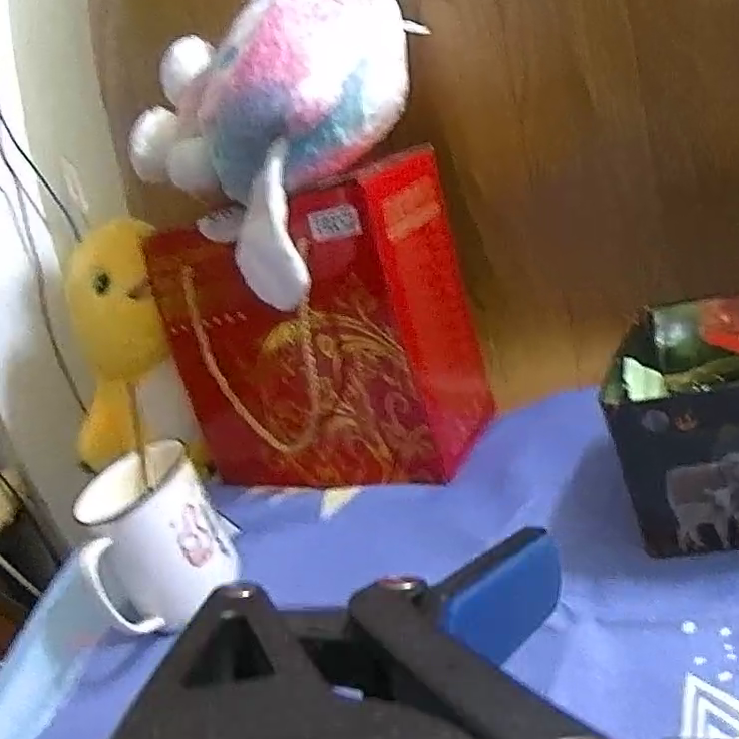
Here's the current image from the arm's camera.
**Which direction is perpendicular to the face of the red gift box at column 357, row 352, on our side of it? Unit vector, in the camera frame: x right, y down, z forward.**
x=-0.43, y=0.42, z=-0.80

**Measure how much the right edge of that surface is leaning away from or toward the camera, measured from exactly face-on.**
29° toward the camera.

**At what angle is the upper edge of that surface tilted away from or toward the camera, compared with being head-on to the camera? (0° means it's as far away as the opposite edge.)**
27° toward the camera.

